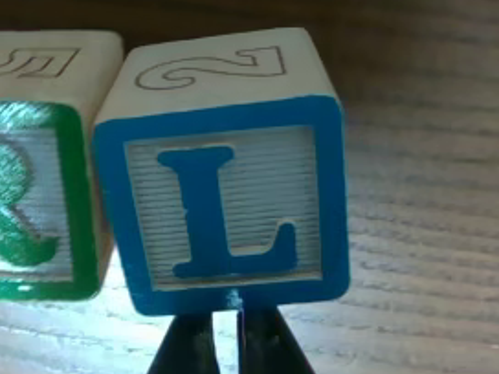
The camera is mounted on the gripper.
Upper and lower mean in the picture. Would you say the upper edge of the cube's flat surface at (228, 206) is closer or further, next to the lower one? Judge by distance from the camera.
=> closer
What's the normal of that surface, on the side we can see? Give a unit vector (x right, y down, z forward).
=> (0.05, 0.46, -0.89)
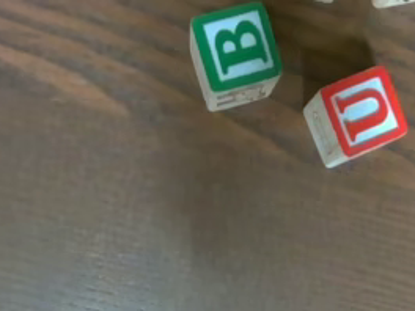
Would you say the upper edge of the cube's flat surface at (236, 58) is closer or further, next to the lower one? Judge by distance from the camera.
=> further
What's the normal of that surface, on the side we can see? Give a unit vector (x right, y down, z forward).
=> (0.01, -0.17, -0.99)
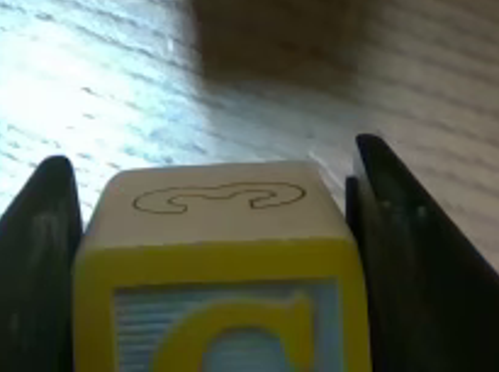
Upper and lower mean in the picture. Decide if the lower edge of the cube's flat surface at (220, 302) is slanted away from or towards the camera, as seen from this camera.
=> away from the camera
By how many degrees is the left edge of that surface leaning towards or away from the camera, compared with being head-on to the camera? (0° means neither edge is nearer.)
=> 2° towards the camera
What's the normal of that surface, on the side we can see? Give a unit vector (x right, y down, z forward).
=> (0.07, 0.16, -0.98)
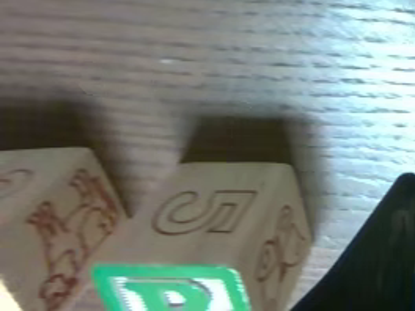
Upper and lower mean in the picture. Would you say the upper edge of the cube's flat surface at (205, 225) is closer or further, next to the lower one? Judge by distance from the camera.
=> further
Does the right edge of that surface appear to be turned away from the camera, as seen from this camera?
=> no
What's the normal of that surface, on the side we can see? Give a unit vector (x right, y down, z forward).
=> (-0.25, -0.79, -0.56)
